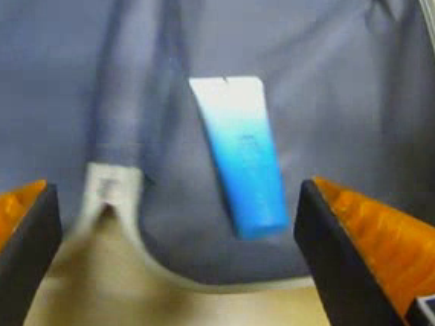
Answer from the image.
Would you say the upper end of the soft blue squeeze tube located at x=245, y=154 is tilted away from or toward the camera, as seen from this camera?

away

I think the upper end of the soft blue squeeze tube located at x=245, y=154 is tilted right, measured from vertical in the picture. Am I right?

no

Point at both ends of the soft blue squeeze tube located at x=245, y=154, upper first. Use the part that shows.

x=227, y=71 and x=263, y=237

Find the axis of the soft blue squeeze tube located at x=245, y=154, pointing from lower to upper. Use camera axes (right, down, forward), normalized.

[-0.15, -0.94, 0.32]

